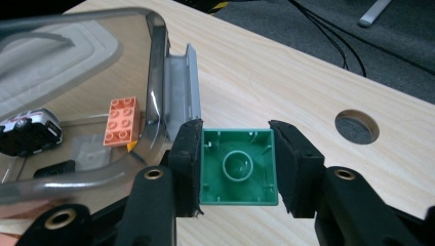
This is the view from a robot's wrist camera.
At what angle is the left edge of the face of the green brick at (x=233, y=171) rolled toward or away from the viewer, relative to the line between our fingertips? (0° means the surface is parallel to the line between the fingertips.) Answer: Away by 2 degrees
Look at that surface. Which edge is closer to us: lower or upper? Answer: Lower
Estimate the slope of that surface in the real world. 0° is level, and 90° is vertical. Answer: 9 degrees
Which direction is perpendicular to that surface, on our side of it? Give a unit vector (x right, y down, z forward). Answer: (-0.03, -0.40, -0.92)
